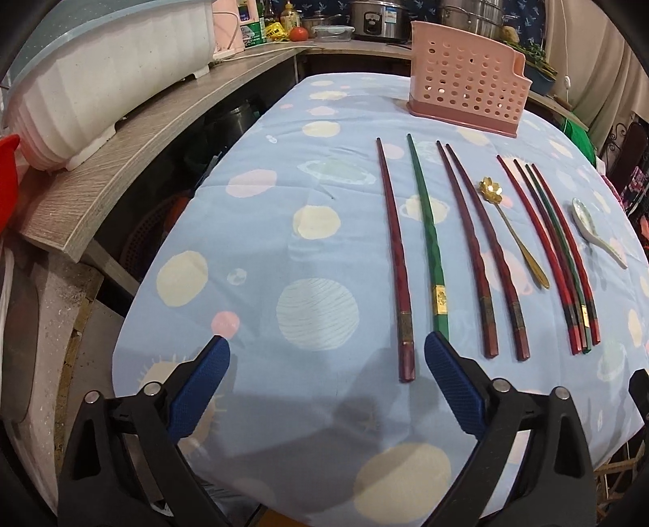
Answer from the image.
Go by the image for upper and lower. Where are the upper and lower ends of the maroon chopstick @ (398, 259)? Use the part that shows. (377, 138) and (407, 382)
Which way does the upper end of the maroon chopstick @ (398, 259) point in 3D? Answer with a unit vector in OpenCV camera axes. (0.06, -0.83, 0.55)
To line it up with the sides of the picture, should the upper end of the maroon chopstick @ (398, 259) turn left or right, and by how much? turn it 7 degrees right
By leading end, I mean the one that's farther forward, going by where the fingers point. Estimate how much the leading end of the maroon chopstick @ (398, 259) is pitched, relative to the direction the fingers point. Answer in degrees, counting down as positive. -41
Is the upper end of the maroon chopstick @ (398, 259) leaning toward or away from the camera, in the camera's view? away from the camera
